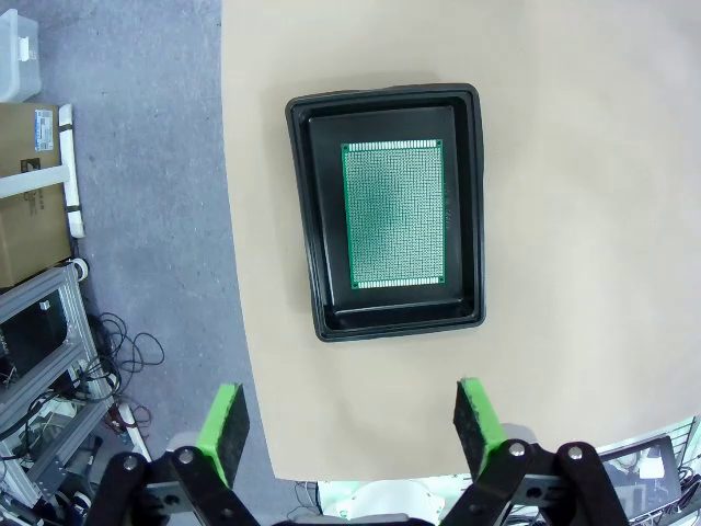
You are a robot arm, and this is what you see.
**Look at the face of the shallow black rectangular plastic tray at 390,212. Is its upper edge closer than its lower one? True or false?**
True.

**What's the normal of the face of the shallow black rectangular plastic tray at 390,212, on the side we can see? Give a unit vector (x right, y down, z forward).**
(-0.02, 0.30, -0.95)

